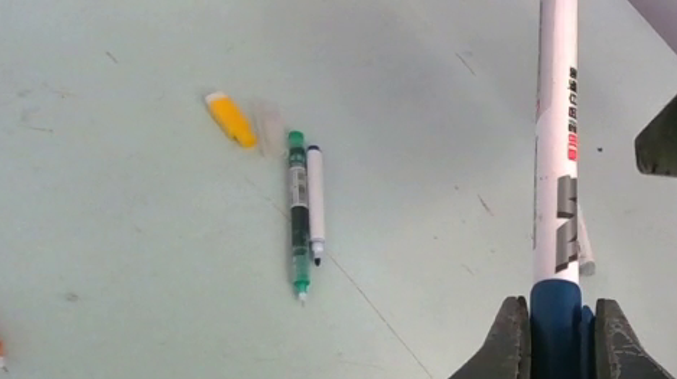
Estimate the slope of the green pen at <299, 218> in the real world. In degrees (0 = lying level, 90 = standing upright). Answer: 1 degree
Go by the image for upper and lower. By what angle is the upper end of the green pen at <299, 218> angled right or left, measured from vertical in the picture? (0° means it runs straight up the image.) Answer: 2 degrees left
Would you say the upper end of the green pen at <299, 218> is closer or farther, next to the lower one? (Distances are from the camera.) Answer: farther
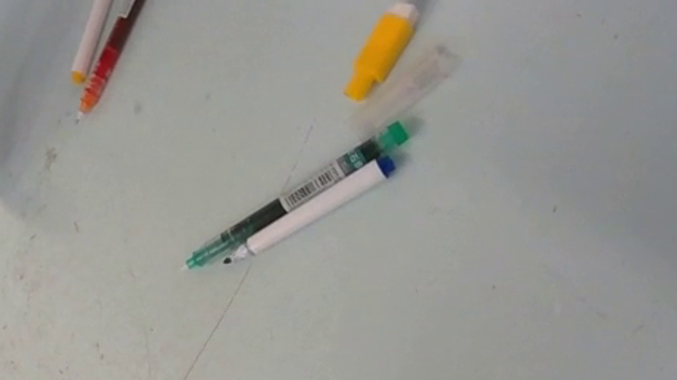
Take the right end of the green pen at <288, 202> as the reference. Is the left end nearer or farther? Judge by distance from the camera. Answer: farther
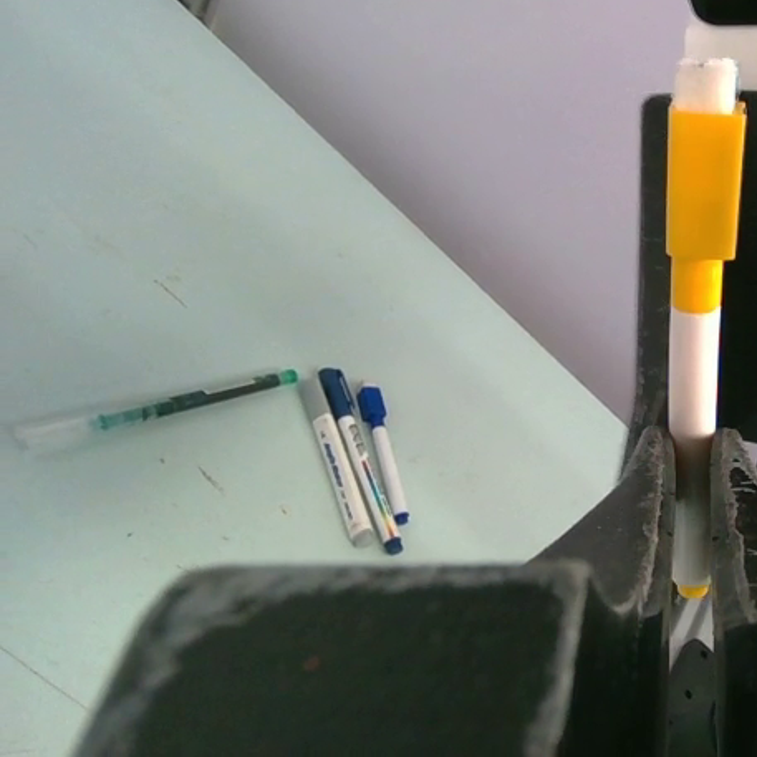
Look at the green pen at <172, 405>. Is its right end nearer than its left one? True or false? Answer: false
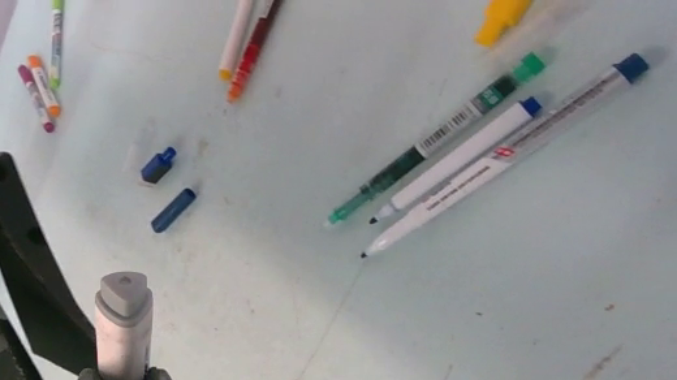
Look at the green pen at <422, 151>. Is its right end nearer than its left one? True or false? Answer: true
